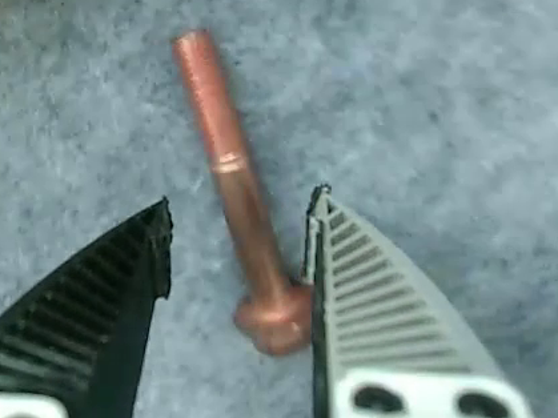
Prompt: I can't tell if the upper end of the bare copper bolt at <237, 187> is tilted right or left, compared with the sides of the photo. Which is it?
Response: left

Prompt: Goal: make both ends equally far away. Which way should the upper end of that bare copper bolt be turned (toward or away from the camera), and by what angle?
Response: turn it 16° away from the camera

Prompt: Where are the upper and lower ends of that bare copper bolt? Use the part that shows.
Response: <187, 32> and <290, 352>

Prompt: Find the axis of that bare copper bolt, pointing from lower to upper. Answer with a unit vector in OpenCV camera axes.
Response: (-0.28, -0.91, -0.31)

